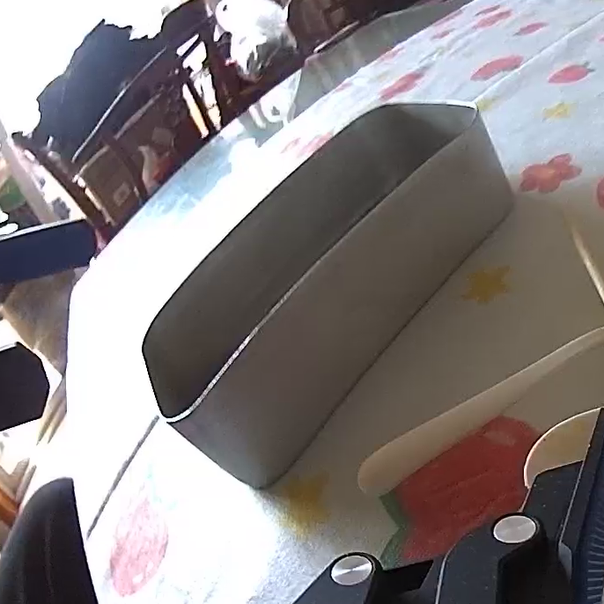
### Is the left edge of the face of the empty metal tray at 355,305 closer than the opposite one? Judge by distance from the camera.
yep

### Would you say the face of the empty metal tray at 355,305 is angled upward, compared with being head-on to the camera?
nope

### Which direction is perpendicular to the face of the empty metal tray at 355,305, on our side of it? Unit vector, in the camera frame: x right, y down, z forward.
x=0.40, y=0.27, z=-0.87

